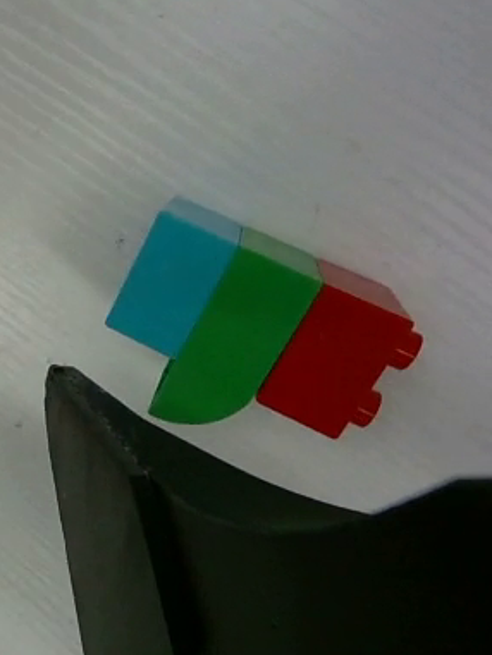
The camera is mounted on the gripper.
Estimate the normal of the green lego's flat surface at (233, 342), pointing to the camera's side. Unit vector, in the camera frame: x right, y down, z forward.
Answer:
(-0.01, 0.30, -0.95)
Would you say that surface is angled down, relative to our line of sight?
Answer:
yes
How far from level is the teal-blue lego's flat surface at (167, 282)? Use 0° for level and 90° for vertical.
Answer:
2°
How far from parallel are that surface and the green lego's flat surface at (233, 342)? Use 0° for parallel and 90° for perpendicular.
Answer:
3°
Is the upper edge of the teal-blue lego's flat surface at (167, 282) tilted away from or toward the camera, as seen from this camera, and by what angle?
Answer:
12° toward the camera
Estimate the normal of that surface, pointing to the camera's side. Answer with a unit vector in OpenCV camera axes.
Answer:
(-0.04, 0.26, -0.96)
